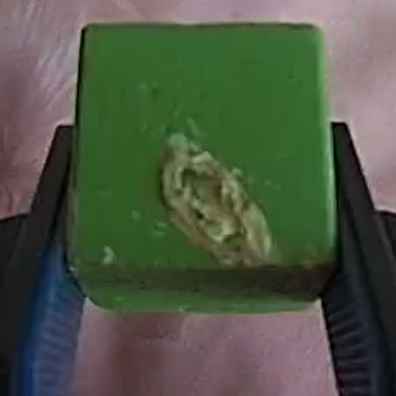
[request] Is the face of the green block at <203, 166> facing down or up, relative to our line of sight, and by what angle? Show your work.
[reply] Normal (right, down, forward): x=-0.01, y=-0.25, z=-0.97
Result: Up by 16 degrees.
